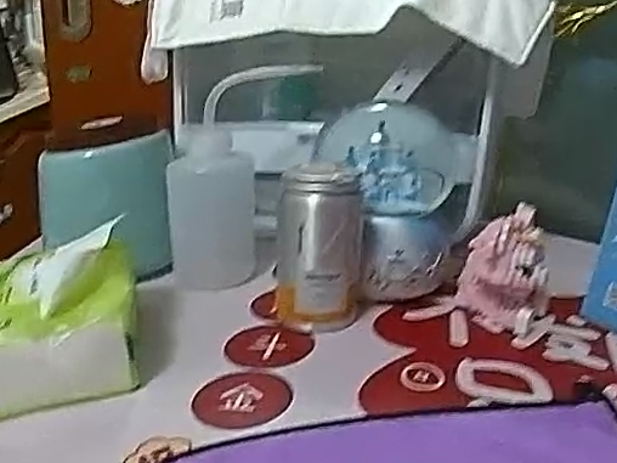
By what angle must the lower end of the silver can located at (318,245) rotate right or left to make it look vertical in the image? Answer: Turn it left by 1°.
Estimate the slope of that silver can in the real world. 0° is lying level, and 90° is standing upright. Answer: 82°.
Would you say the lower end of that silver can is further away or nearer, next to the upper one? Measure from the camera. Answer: Further away.
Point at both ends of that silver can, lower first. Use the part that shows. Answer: (320,330) and (317,162)
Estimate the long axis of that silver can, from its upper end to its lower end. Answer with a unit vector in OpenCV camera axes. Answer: x=0.03, y=0.98, z=0.19
